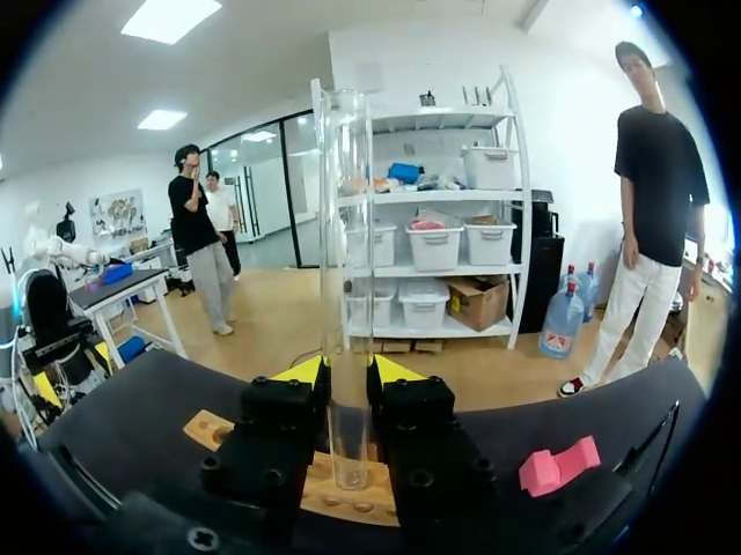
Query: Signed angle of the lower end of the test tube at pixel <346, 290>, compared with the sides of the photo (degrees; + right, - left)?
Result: 0
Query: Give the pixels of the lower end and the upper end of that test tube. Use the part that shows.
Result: <350, 488> and <348, 90>
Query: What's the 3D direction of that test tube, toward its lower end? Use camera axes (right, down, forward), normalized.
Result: (0.00, 1.00, 0.02)
